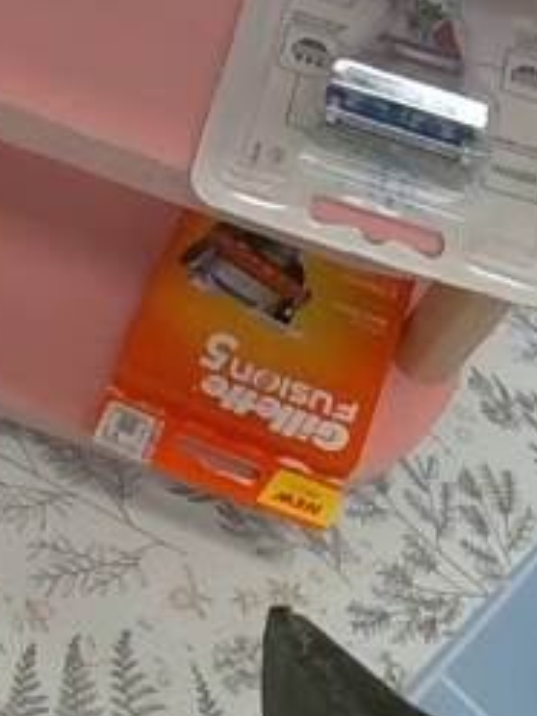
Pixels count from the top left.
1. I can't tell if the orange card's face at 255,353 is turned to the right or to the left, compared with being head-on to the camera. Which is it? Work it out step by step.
Normal (right, down, forward): (0.23, -0.48, -0.85)
Result: To the right.
